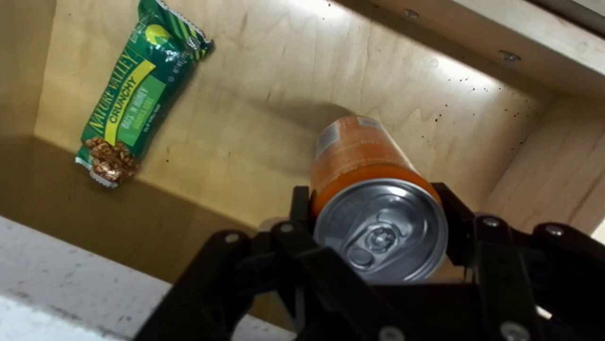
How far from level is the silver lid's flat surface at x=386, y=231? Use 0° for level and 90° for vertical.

3 deg.

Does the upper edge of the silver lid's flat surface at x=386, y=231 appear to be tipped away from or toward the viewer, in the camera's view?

Toward the viewer.

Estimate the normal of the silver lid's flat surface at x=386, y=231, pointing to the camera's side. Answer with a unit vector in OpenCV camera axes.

(-0.01, 0.28, -0.96)

